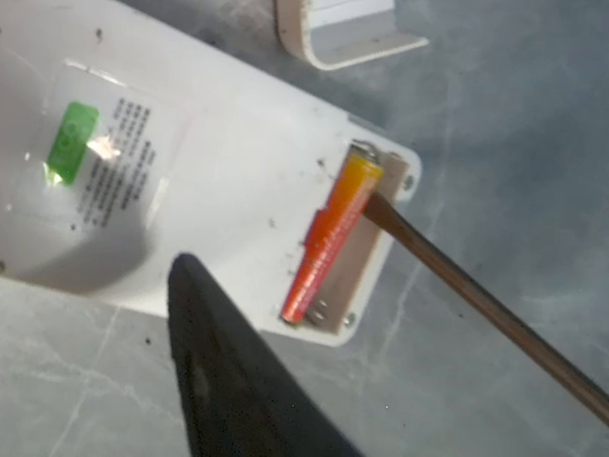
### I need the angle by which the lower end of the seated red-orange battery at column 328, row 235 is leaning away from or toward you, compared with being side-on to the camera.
away by 6°

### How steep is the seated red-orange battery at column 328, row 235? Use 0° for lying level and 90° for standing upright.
1°

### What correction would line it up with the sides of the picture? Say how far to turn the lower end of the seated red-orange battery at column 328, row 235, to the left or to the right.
turn it right by 26°

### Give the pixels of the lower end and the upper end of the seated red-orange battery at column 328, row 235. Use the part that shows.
column 286, row 321 and column 369, row 151

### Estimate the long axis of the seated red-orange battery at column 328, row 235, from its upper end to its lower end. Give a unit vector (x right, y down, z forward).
[-0.49, 0.87, 0.11]

